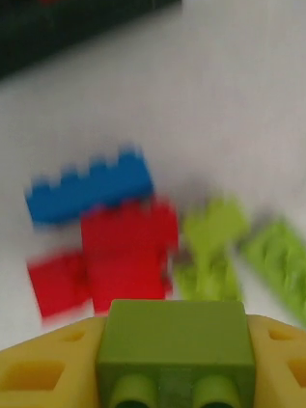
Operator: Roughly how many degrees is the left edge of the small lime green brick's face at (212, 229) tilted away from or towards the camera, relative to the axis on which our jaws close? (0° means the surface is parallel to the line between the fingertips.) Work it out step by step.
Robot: Normal (right, down, forward): (-0.10, -0.07, -0.99)
Line between the fingertips: (1.00, -0.01, -0.05)
Result: 3° away from the camera
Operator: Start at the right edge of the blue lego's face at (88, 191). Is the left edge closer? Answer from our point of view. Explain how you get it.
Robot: Normal (right, down, forward): (-0.08, -0.07, -0.99)
Result: no
